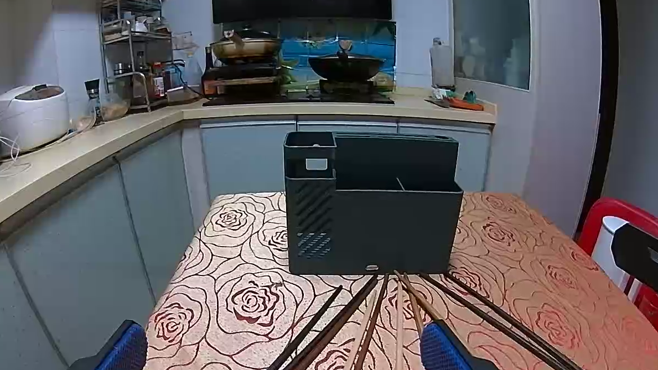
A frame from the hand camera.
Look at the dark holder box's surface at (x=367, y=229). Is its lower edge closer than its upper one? No.
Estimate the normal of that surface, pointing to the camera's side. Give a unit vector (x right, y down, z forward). x=0.02, y=0.37, z=-0.93
